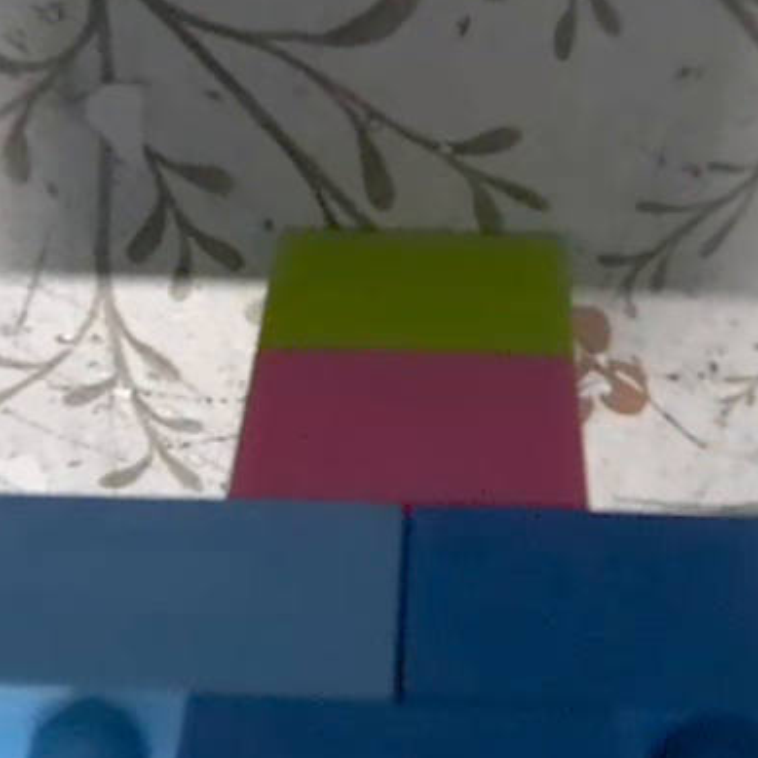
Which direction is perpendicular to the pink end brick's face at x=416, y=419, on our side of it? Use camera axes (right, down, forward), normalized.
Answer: (0.00, -0.76, -0.65)
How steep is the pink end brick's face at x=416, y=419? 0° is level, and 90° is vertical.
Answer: 90°
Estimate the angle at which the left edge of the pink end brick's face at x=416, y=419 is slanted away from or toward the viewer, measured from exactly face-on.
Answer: 1° toward
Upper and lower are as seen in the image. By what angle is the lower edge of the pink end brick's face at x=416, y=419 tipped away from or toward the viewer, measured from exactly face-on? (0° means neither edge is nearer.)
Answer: 48° toward
